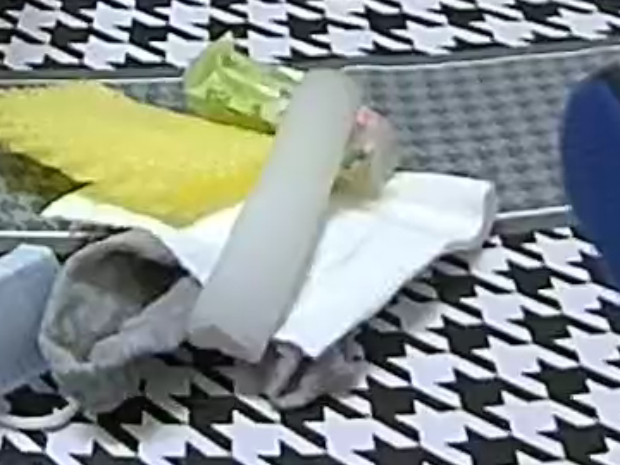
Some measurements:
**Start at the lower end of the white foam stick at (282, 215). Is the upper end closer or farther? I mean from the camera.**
Farther

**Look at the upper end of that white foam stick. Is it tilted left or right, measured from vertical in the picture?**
Right

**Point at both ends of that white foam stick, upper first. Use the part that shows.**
(336, 72) and (223, 355)

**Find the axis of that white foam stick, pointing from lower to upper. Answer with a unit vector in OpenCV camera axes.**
[0.26, -0.76, 0.59]

